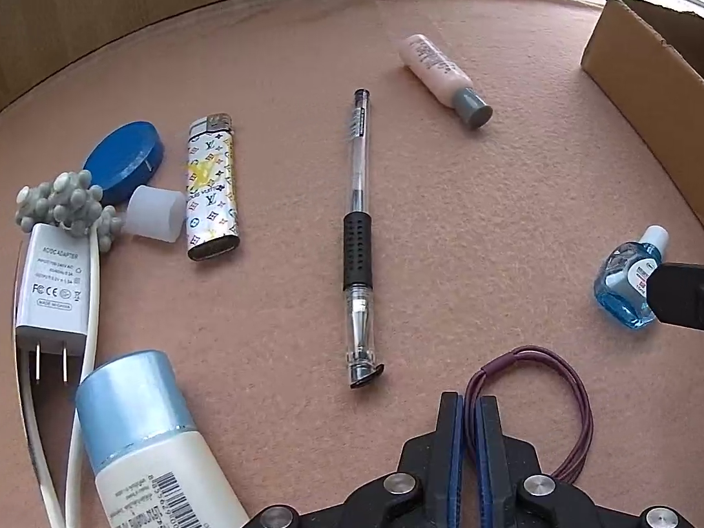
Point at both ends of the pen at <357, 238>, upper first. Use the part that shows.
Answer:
<363, 89> and <363, 387>
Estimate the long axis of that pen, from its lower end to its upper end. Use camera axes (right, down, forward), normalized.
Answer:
x=-0.01, y=-0.86, z=0.50
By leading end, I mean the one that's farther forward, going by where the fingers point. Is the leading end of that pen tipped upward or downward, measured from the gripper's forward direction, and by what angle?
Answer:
51° up
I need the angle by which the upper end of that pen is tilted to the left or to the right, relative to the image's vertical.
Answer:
0°
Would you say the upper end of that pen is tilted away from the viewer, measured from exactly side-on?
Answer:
yes
